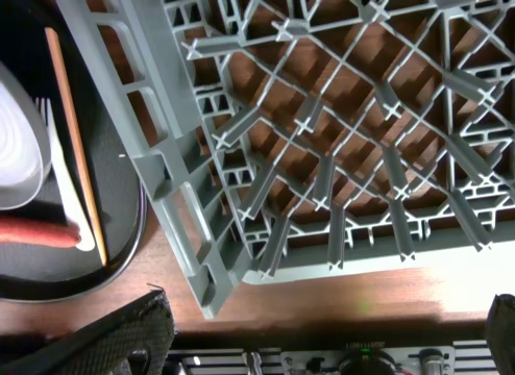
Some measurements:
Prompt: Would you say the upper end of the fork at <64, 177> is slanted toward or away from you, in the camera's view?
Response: Toward

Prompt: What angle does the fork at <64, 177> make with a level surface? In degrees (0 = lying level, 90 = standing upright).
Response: 1 deg

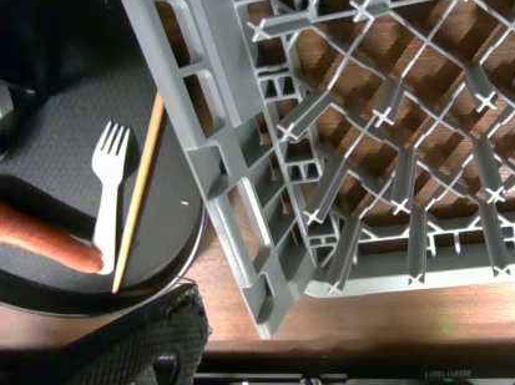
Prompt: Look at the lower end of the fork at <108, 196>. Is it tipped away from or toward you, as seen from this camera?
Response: Away

